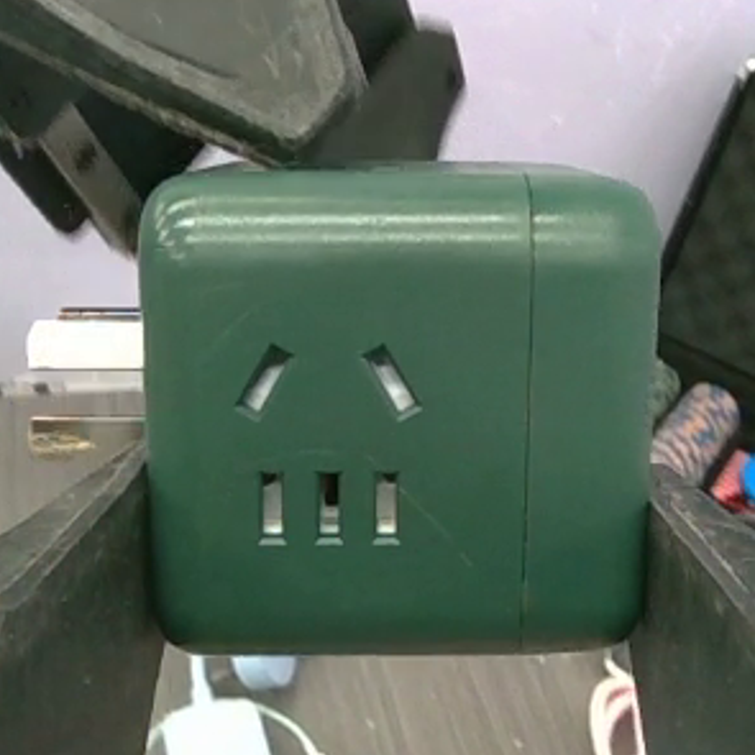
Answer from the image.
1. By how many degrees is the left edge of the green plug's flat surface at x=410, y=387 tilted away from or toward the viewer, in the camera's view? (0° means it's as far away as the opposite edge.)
1 degree toward the viewer.
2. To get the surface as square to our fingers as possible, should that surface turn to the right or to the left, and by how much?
Turn it 2 degrees to the left.
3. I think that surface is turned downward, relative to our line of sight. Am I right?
Yes.
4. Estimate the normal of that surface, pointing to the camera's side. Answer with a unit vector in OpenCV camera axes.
[-0.01, 0.20, -0.98]
